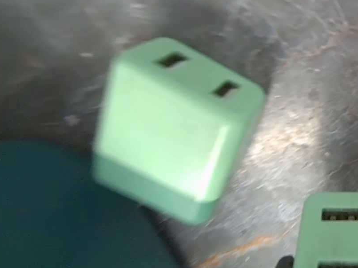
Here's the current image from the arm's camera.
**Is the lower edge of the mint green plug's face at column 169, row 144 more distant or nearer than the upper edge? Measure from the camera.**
More distant.

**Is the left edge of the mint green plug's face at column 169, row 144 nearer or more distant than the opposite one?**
More distant.

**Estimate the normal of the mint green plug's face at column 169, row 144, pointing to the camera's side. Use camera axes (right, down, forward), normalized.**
(-0.51, 0.45, -0.73)

